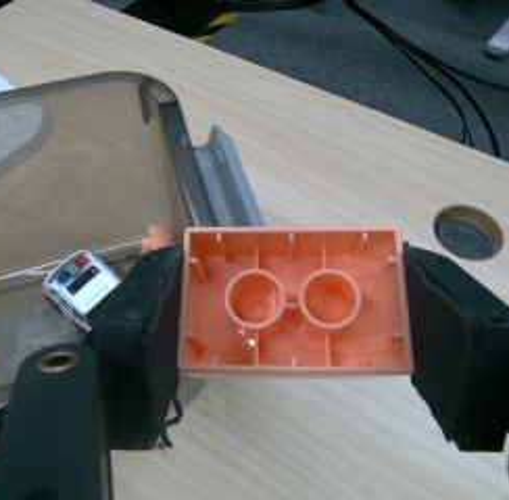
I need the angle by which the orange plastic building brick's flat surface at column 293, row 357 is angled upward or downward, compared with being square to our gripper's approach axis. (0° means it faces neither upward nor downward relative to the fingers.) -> 36 deg up
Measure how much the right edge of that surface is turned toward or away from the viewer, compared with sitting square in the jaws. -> 5 deg toward
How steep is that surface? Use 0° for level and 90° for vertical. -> 14 deg
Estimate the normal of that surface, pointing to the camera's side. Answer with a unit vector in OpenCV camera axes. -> (-0.06, -0.32, -0.94)
